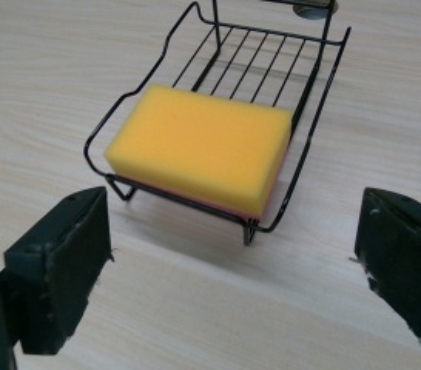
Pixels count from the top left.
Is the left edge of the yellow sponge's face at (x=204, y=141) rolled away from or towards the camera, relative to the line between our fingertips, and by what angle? 8° away
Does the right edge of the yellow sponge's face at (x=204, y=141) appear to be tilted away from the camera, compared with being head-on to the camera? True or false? false
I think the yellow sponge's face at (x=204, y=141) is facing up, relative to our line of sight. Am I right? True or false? true
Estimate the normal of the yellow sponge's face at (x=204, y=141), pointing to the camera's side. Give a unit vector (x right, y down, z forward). x=-0.12, y=-0.48, z=-0.87
